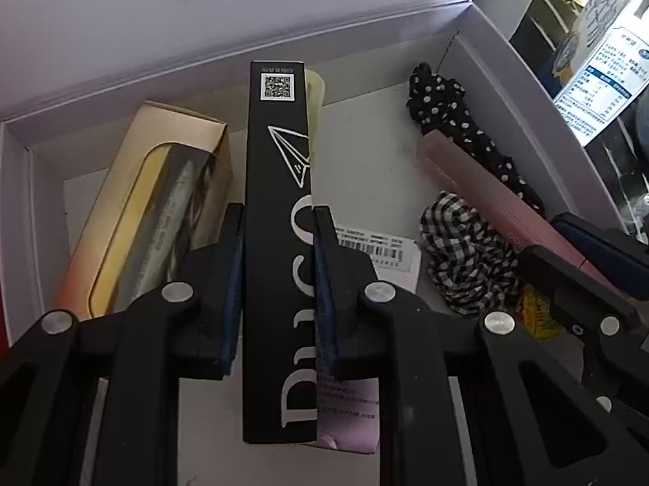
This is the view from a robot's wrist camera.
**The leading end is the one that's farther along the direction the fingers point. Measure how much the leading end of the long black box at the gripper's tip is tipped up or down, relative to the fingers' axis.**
44 degrees up

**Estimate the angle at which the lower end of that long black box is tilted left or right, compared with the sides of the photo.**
1 degree right

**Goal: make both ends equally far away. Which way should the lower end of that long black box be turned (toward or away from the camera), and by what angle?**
Turn it 14 degrees away from the camera

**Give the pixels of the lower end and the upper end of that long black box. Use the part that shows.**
(280, 443) and (276, 62)

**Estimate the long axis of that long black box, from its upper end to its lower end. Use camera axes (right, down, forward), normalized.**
x=0.05, y=0.98, z=-0.21

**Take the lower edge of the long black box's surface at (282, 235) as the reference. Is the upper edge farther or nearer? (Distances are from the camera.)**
Farther

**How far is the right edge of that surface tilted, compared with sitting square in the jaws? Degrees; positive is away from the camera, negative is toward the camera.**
2

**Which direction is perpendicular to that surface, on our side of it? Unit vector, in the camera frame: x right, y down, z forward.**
x=0.17, y=-0.22, z=-0.96

